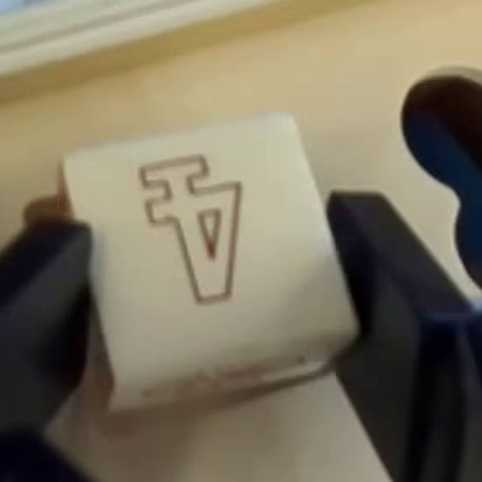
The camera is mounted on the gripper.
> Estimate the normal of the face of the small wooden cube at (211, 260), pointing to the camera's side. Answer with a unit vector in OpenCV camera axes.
[0.14, -0.14, -0.98]
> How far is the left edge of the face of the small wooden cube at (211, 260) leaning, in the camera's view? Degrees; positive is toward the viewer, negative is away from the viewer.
7
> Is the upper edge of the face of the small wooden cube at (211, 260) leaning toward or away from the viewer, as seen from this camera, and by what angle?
7 deg away
